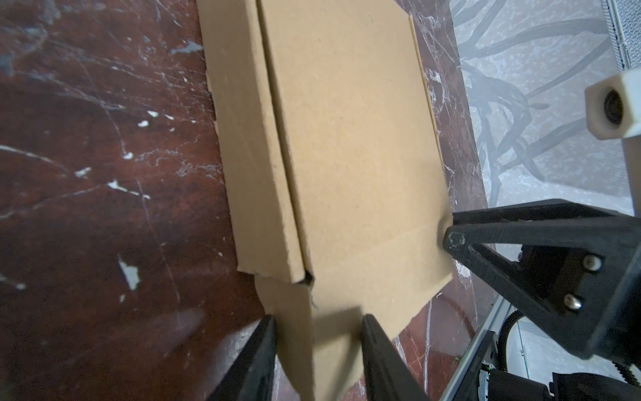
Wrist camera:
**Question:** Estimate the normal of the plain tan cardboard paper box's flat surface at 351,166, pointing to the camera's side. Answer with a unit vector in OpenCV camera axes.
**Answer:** x=0.66, y=-0.15, z=-0.74

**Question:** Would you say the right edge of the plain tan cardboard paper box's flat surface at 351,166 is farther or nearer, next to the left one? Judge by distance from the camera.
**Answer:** Farther.

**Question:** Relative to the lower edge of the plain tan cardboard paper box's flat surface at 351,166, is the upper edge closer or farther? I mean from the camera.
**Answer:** Farther.

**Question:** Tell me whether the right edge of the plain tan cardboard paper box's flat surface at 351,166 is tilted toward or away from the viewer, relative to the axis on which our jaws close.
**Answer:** Away.

